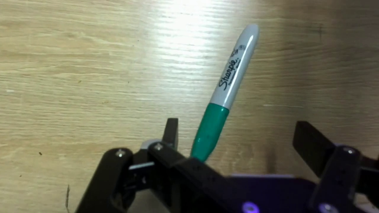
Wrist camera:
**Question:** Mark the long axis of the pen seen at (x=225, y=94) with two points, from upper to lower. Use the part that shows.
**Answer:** (x=253, y=24) and (x=198, y=159)

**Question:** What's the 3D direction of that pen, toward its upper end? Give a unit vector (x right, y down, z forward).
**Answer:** (0.39, -0.91, 0.15)

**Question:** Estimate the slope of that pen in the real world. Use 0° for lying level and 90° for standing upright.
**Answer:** 2 degrees.

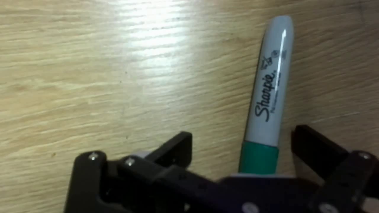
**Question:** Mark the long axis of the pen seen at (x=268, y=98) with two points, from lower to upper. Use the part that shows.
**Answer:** (x=256, y=176) and (x=280, y=15)

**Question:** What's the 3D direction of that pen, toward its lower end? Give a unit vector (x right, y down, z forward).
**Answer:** (-0.18, 0.98, -0.09)

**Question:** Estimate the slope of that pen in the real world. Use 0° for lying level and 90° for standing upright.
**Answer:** 1 degree.

